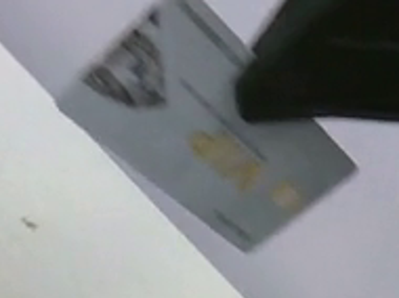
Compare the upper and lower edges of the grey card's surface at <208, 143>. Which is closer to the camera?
the upper edge

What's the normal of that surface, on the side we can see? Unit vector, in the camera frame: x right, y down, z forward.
(0.08, 0.56, -0.82)

